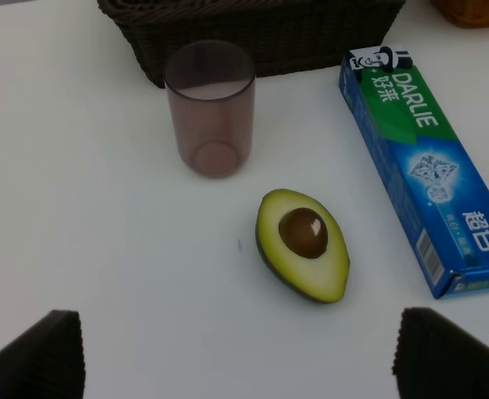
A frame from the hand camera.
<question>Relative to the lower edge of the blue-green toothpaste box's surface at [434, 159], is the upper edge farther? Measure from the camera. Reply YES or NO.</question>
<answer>YES</answer>
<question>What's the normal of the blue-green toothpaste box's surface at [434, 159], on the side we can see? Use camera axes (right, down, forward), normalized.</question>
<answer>[0.01, -0.56, -0.83]</answer>
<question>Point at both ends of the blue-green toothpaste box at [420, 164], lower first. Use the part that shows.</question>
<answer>[479, 291] and [365, 43]</answer>
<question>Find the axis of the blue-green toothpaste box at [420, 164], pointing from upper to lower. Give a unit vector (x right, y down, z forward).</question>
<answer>[0.17, 0.82, -0.54]</answer>
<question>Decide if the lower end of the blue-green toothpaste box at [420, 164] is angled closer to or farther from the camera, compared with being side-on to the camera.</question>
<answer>closer</answer>
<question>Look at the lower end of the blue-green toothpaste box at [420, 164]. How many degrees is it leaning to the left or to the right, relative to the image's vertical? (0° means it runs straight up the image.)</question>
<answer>25 degrees right</answer>
